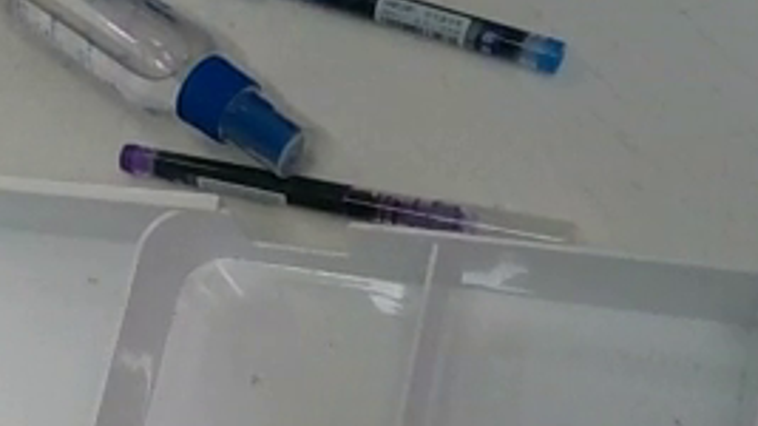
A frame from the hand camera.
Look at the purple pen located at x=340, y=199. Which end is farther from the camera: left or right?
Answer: the left end
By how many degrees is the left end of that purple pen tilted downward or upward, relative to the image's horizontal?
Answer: 10 degrees upward
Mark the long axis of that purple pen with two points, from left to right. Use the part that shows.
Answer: x=120, y=160 and x=574, y=240
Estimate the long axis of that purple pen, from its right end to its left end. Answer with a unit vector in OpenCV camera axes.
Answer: [-0.97, -0.19, 0.16]
